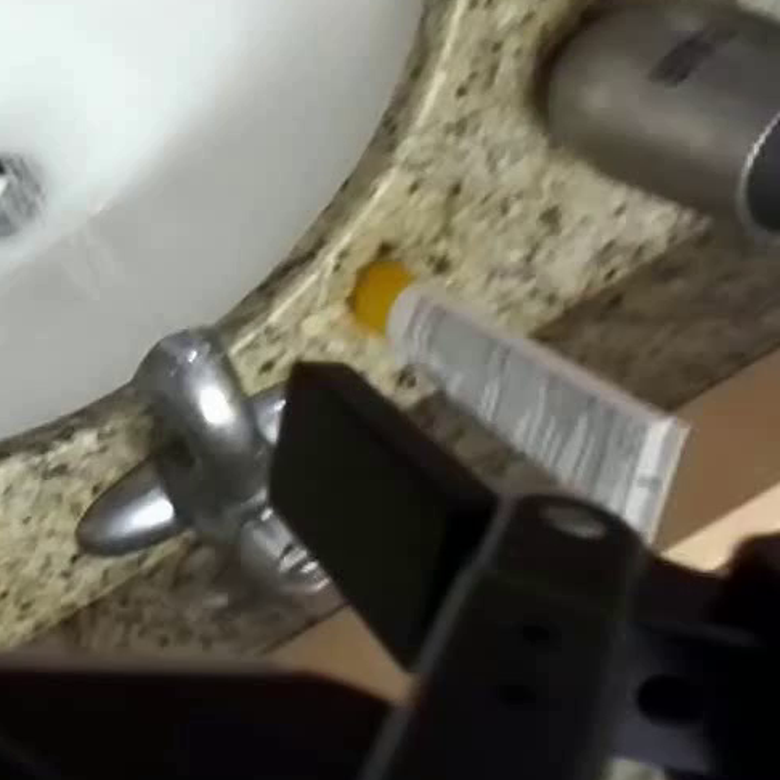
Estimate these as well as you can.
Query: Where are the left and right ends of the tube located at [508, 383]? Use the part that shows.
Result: [353, 280] and [687, 503]
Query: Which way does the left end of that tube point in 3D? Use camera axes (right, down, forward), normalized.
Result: [-0.55, -0.47, 0.69]
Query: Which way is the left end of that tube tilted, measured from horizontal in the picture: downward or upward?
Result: upward
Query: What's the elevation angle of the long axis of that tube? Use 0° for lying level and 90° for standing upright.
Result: 85 degrees
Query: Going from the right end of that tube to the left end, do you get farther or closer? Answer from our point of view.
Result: farther
